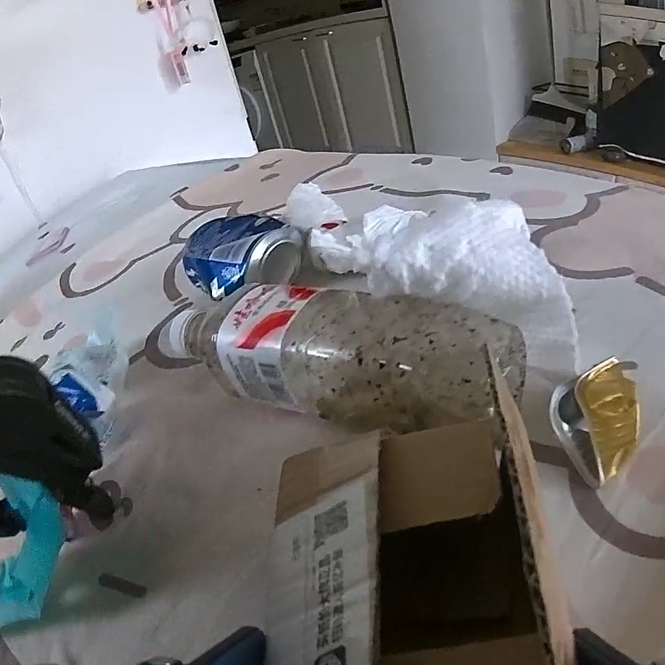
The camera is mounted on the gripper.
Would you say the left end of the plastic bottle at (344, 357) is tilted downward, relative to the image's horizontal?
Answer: No
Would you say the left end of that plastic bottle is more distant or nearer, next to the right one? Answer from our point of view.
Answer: More distant
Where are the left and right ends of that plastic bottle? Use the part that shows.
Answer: (166, 334) and (522, 390)
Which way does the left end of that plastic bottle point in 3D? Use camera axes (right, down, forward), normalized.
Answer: (-0.84, -0.12, 0.53)
